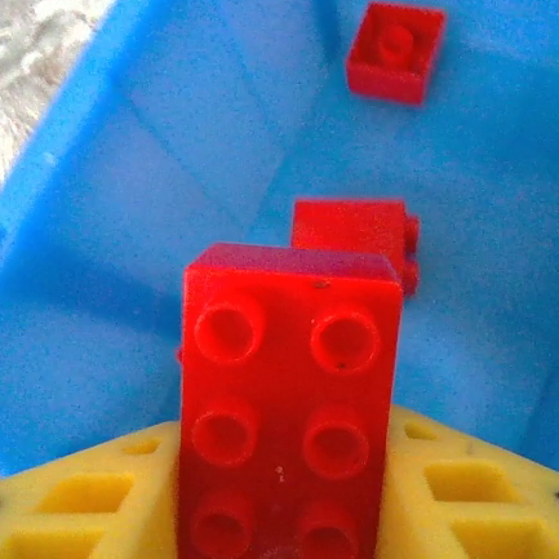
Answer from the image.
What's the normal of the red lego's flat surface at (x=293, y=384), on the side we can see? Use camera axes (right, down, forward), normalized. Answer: [-0.06, 0.18, -0.98]
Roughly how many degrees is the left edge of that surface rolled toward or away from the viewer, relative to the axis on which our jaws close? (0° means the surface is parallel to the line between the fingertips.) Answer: 4 degrees away.
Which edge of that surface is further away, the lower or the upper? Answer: Lower.
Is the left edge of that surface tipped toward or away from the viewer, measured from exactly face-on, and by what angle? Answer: 2 degrees away.
